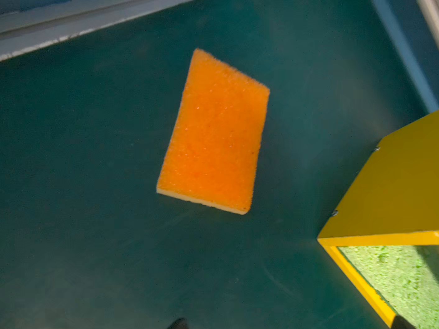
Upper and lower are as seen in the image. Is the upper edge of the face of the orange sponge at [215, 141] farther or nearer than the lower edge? farther
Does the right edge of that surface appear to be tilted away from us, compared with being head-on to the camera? yes
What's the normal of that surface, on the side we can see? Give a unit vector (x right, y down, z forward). x=0.23, y=-0.28, z=-0.93
